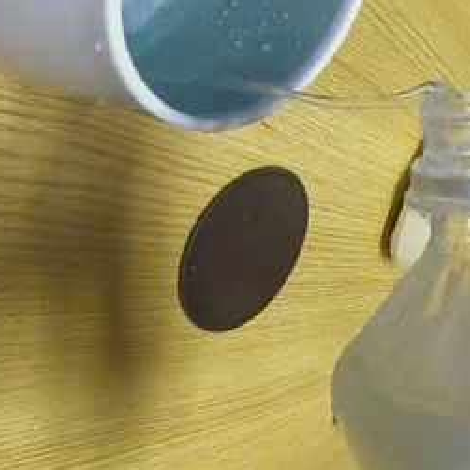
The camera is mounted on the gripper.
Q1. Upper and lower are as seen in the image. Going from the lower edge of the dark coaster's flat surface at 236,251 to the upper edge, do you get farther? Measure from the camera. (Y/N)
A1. N

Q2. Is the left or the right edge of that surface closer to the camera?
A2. Left

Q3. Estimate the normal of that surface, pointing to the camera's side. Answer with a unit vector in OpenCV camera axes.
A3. x=0.72, y=0.28, z=-0.64

